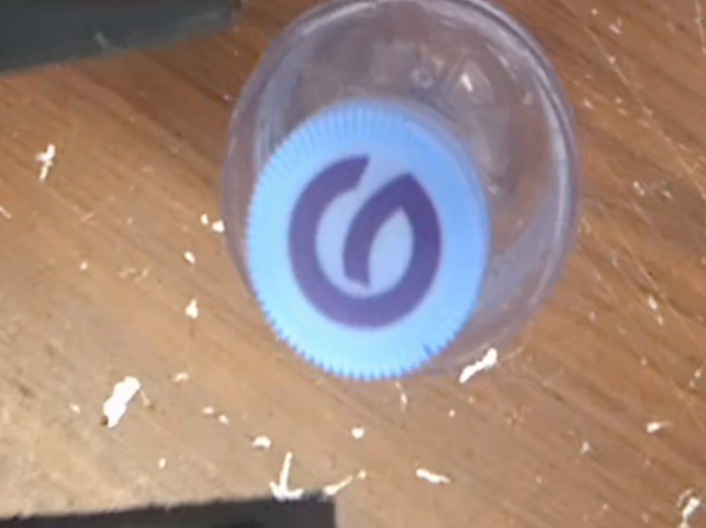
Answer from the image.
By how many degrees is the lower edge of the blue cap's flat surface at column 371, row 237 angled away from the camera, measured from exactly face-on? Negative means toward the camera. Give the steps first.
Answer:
Normal (right, down, forward): x=-0.10, y=0.09, z=-0.99
Result: 4
